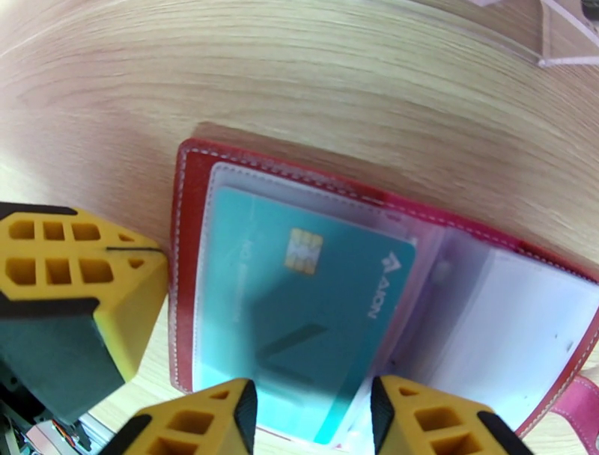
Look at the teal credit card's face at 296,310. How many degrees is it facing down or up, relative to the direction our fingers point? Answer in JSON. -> {"direction": "up", "degrees": 10}
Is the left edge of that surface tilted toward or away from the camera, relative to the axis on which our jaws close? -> Away
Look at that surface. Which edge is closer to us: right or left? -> The right edge
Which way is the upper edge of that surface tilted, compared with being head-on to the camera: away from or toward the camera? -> Toward
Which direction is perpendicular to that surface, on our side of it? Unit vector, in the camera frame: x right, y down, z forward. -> (-0.25, 0.27, -0.93)
